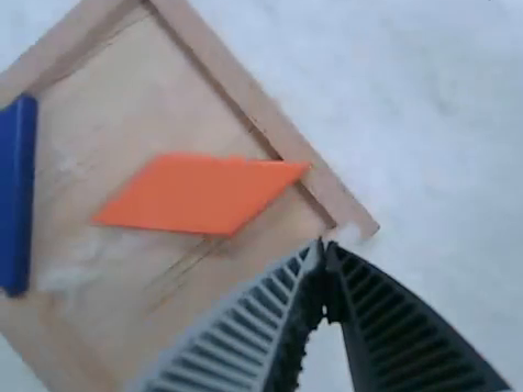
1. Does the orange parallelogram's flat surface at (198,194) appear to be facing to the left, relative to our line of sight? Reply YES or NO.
YES
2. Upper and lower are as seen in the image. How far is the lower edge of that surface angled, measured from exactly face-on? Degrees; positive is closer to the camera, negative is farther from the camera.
-7
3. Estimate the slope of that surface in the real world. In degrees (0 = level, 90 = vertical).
0°
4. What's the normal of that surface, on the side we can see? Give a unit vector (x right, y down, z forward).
x=-0.15, y=0.13, z=-0.98
